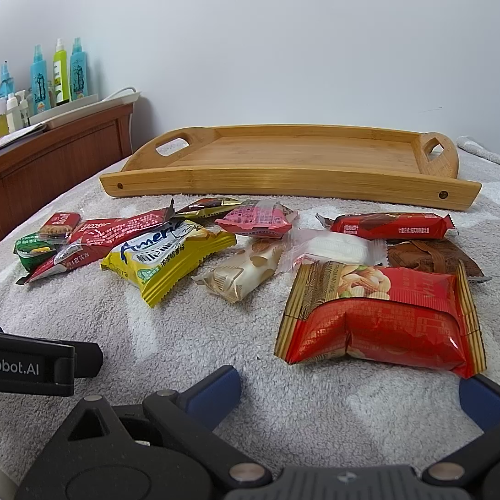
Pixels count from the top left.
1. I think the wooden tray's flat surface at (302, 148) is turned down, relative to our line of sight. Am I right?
Nope
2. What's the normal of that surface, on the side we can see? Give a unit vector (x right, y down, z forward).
[-0.11, -0.88, -0.47]
